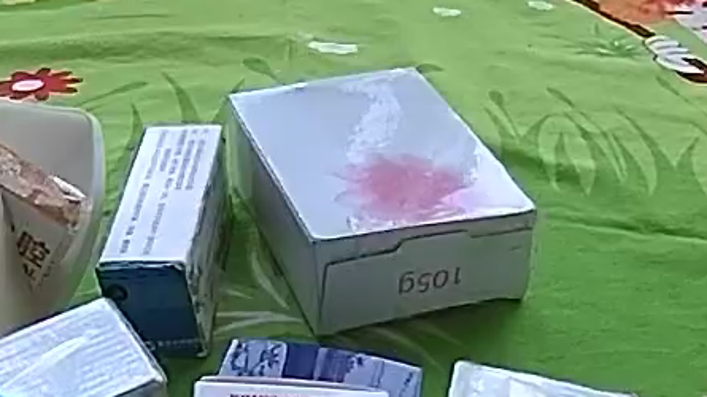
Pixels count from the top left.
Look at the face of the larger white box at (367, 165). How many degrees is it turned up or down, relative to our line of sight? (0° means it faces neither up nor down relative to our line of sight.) Up by 58 deg.
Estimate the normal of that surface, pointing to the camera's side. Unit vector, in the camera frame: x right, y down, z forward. x=0.04, y=-0.83, z=-0.56
